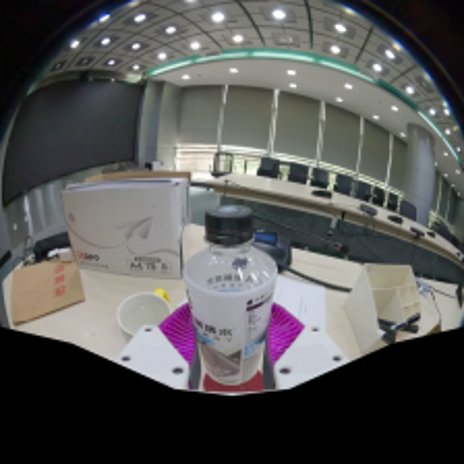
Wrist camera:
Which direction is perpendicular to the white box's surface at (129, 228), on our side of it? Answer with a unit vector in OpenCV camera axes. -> x=0.13, y=0.45, z=-0.88
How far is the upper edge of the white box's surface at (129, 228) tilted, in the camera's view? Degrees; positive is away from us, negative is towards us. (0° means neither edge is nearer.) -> -28
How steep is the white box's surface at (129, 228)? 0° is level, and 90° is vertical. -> 89 degrees.
